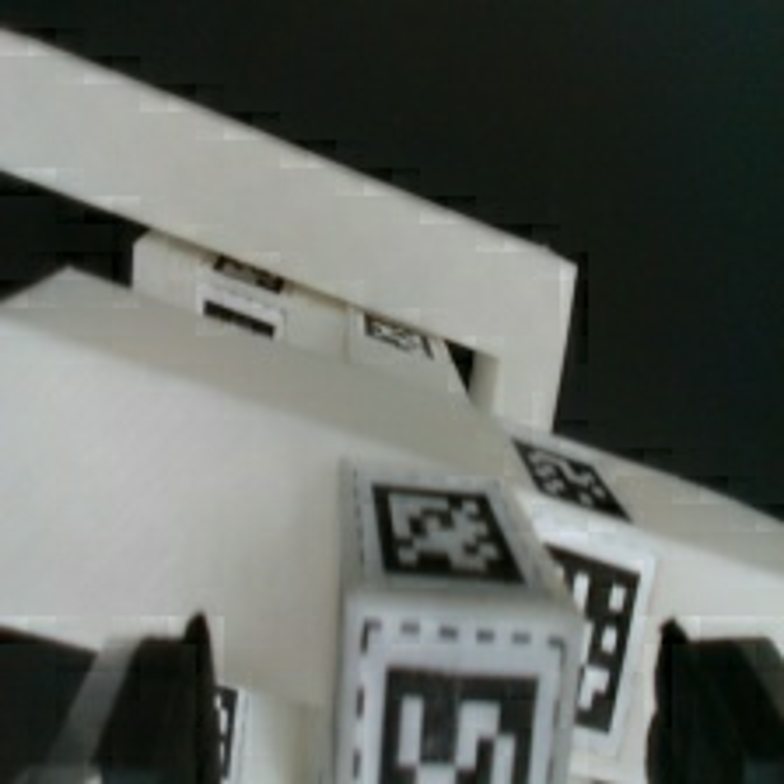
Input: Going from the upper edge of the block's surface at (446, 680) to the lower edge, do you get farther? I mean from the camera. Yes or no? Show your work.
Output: Normal (right, down, forward): (0.08, 0.21, -0.97)
Result: yes
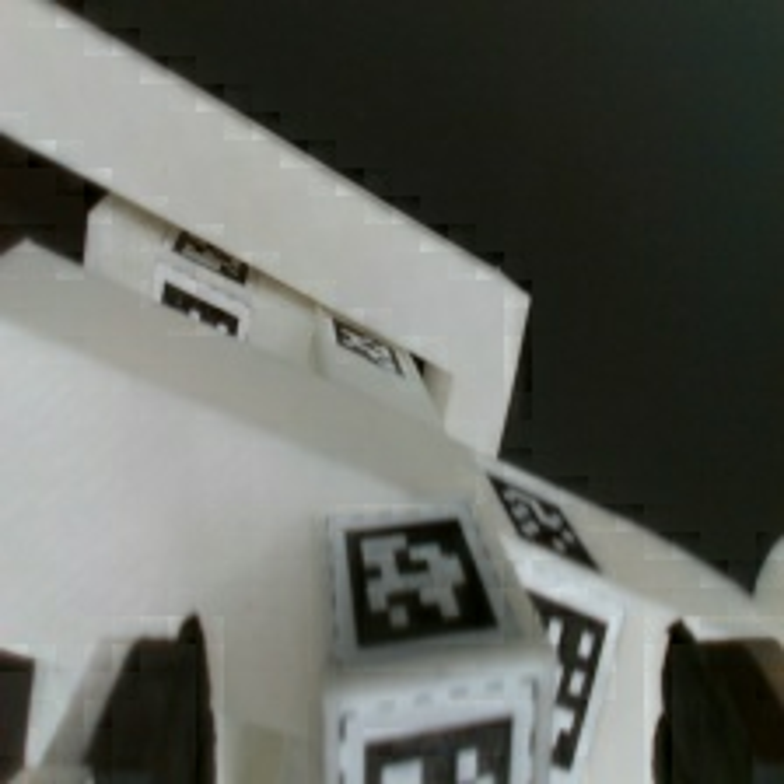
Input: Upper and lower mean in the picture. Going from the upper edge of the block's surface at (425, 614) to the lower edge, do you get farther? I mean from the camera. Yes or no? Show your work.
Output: Normal (right, down, forward): (0.03, -0.95, -0.30)
Result: no
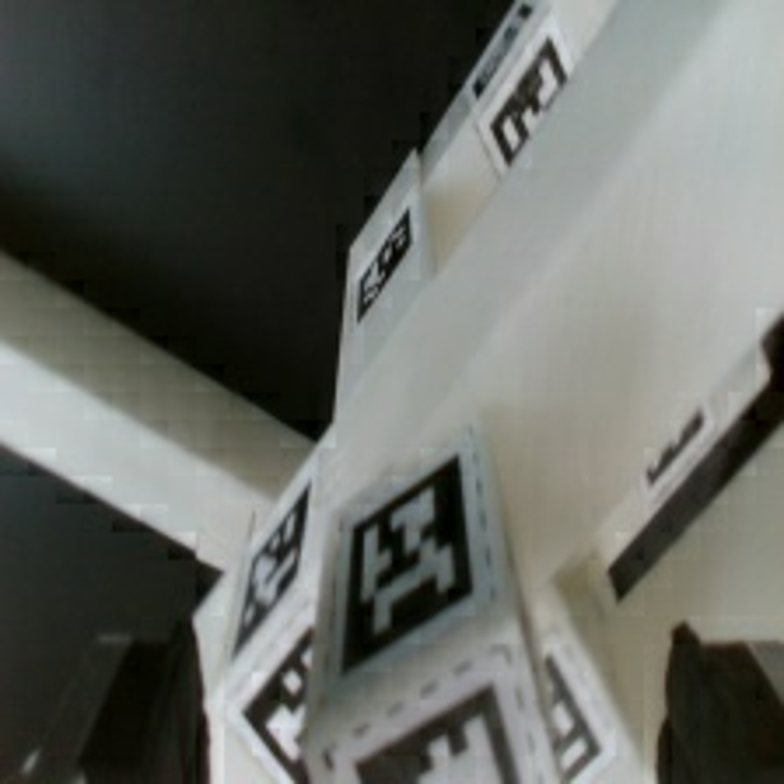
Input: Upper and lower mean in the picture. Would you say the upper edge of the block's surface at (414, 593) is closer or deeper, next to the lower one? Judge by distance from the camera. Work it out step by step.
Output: Normal (right, down, forward): (-0.42, -0.80, -0.42)
Result: deeper
